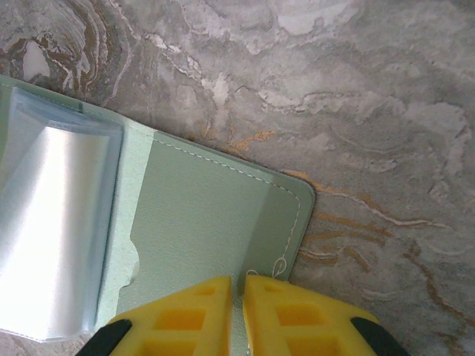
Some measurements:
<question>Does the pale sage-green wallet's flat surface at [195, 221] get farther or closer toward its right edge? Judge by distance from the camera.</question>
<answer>Closer.</answer>
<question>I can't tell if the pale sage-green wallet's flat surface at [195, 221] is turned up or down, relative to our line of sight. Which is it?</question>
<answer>Down.</answer>
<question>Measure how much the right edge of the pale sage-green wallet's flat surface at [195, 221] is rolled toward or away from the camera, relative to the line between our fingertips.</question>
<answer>22° toward.</answer>
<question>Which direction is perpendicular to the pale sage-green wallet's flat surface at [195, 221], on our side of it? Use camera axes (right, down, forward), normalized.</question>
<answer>x=-0.39, y=0.08, z=-0.92</answer>
